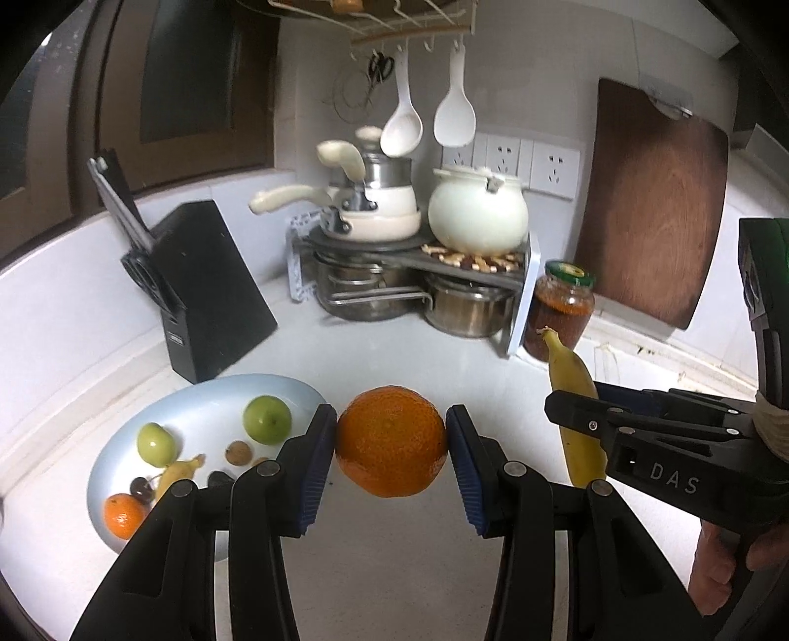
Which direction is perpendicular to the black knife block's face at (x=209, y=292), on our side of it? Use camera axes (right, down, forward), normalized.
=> (0.90, 0.27, -0.33)
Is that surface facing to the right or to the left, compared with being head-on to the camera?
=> Right
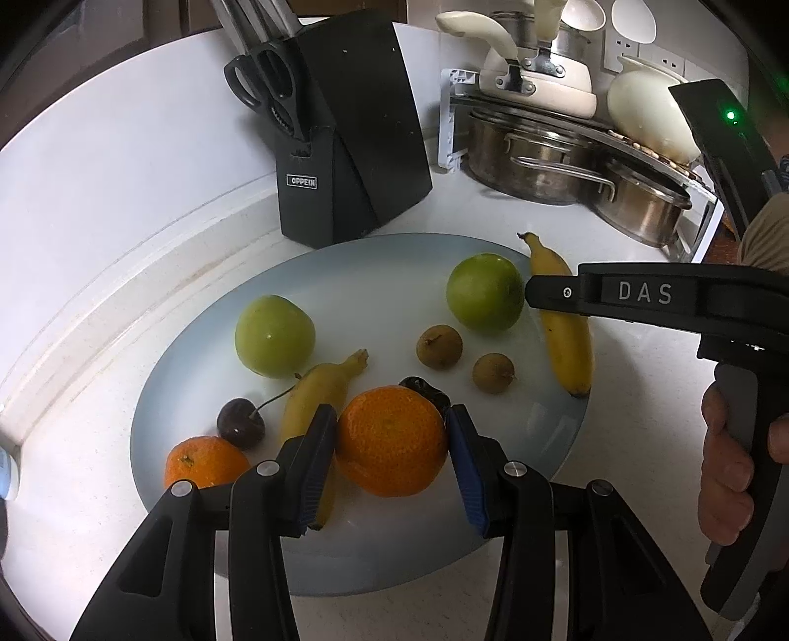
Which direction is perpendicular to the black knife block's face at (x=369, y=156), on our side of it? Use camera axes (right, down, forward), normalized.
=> (0.80, 0.45, -0.41)
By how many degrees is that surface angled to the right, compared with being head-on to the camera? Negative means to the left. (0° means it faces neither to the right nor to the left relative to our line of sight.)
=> 50
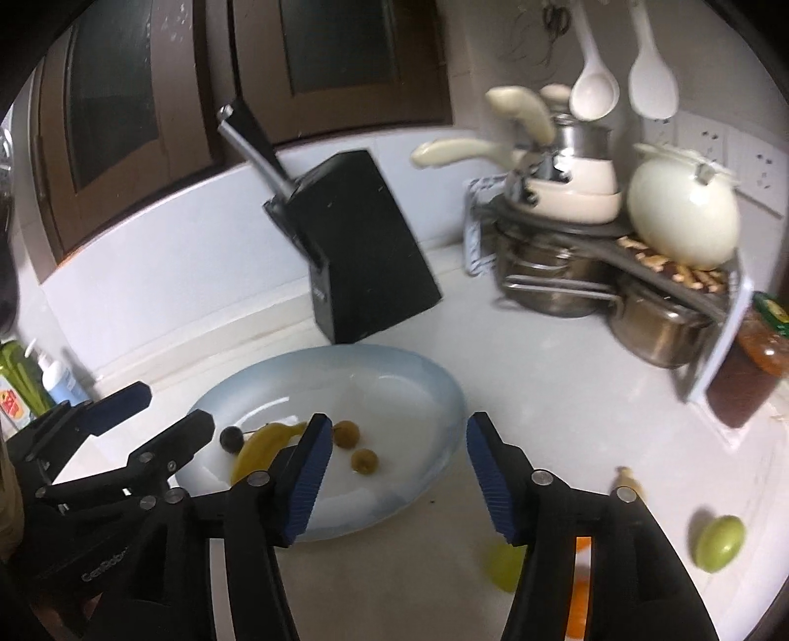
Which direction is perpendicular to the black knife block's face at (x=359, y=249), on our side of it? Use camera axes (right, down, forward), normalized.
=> (0.50, 0.45, -0.74)
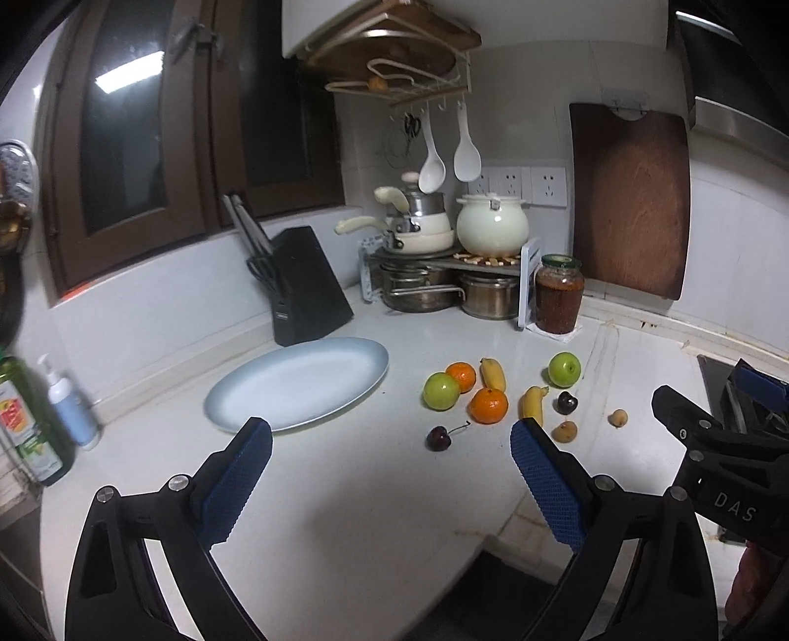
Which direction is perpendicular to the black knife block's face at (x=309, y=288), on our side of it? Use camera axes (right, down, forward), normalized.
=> (0.80, 0.19, -0.56)
